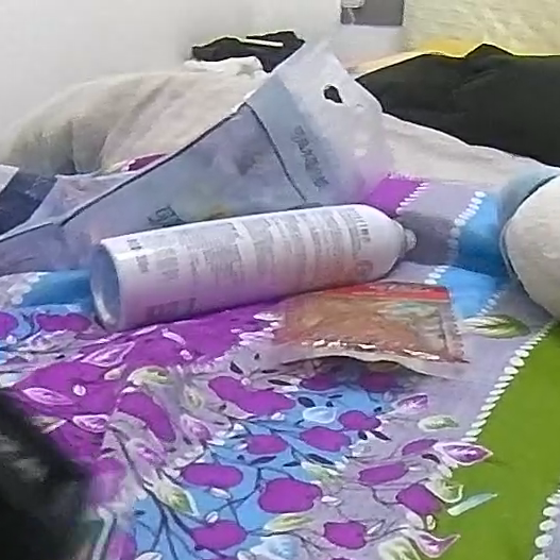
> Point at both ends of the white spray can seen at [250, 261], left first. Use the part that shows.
[91, 295] and [411, 239]
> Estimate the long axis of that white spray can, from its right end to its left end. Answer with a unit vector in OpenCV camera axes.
[-0.85, 0.15, -0.51]
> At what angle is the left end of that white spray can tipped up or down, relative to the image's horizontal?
Down by 10 degrees.
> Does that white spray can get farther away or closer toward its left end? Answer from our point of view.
Closer.
